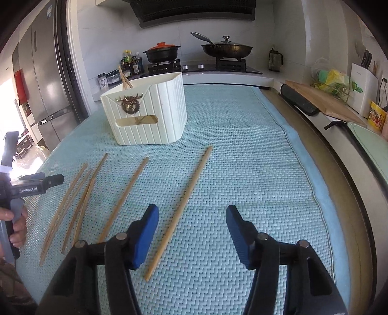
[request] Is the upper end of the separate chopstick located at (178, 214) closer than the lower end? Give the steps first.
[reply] Ends: upper (210, 145); lower (145, 280)
Axis, lower to upper (right, down, forward): [0.34, -0.63, 0.70]
Result: nope
